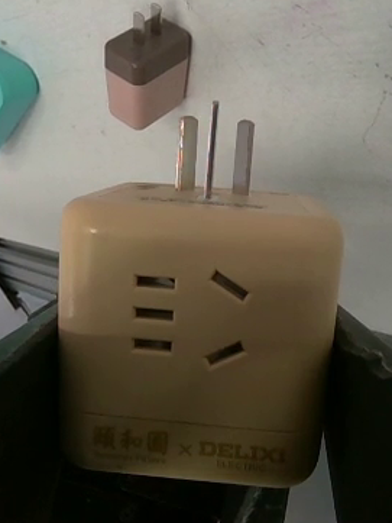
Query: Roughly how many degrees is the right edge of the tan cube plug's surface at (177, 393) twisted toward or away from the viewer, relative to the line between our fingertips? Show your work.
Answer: Normal (right, down, forward): (-0.10, 0.23, -0.97)
Line between the fingertips: (1.00, 0.01, -0.05)
Result: Toward by 3 deg.
